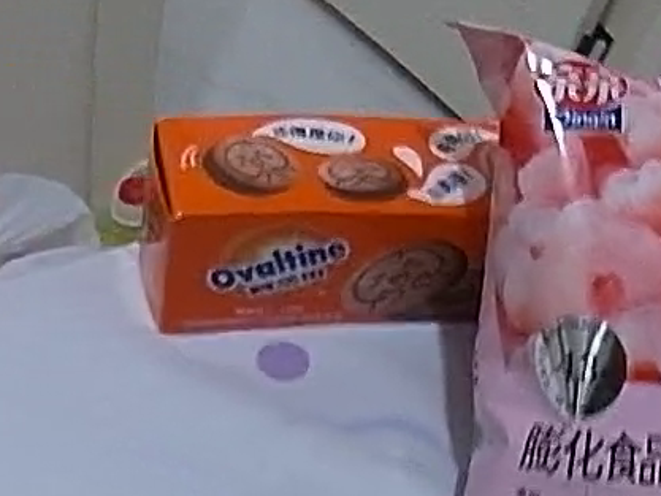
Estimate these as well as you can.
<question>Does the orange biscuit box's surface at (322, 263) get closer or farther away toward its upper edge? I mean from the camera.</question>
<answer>Closer</answer>
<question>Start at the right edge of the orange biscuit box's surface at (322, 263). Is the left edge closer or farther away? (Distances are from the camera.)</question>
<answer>Closer</answer>
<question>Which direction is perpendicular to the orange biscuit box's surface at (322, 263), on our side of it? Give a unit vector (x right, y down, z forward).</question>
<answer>[0.20, 0.72, -0.67]</answer>
